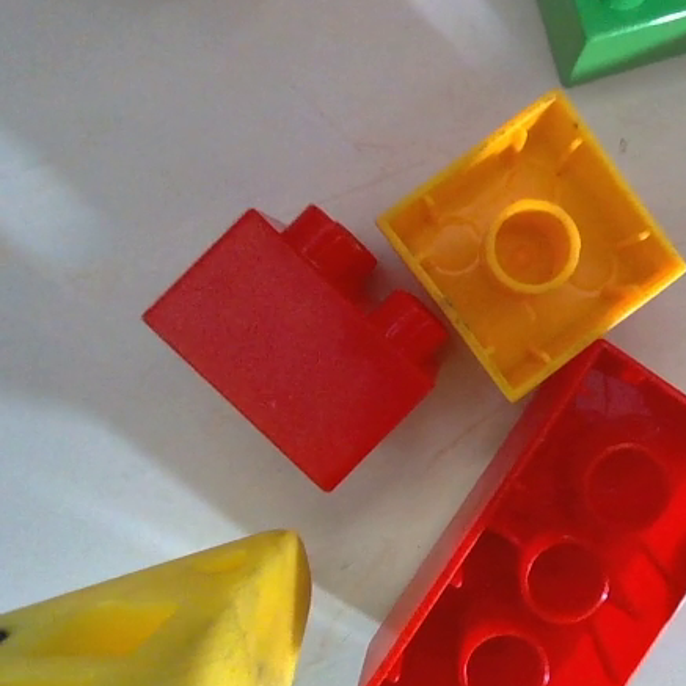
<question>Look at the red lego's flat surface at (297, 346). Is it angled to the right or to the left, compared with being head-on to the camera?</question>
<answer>left</answer>
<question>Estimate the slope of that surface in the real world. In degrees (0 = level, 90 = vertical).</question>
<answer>1 degree</answer>
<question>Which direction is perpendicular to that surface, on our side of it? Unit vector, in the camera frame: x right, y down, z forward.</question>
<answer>[-0.18, 0.04, -0.98]</answer>
